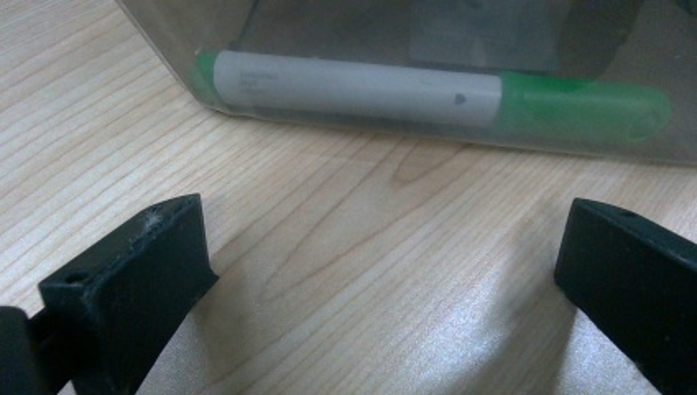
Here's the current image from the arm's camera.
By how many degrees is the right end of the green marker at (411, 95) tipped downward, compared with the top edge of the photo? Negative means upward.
6
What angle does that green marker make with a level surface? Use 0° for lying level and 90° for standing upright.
2 deg
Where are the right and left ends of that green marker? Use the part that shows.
(667, 123) and (194, 73)
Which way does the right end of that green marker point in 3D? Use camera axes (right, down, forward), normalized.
x=0.99, y=0.13, z=-0.08
